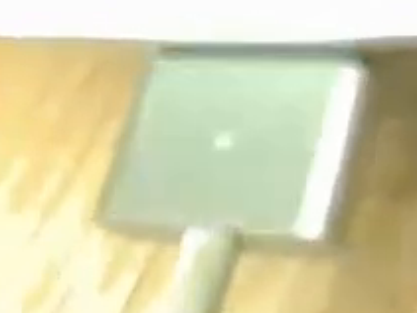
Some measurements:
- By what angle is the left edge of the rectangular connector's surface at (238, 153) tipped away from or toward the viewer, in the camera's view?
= 23 degrees away.
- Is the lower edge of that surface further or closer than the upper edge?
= Closer.
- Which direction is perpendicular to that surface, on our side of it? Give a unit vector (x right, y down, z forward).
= x=-0.40, y=-0.21, z=-0.89
